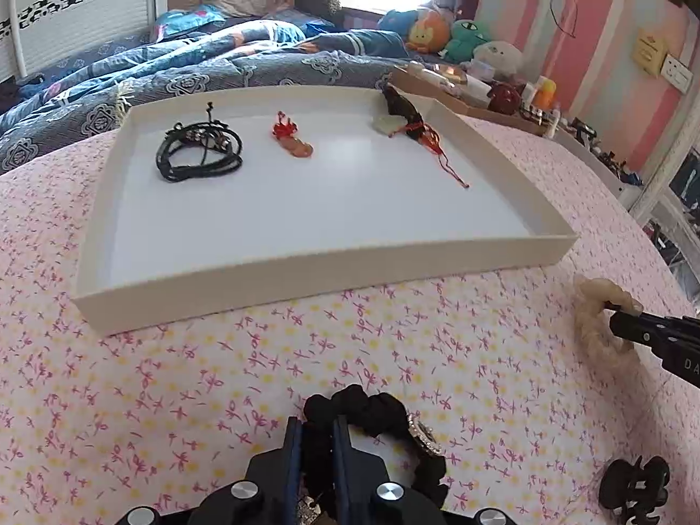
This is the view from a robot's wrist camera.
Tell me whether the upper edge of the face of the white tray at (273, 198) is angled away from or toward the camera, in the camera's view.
Away.
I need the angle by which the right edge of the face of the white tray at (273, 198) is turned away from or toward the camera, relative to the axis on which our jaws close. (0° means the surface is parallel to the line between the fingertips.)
6 degrees away.
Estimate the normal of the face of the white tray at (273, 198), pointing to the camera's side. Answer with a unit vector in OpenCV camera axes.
x=0.20, y=-0.66, z=-0.72
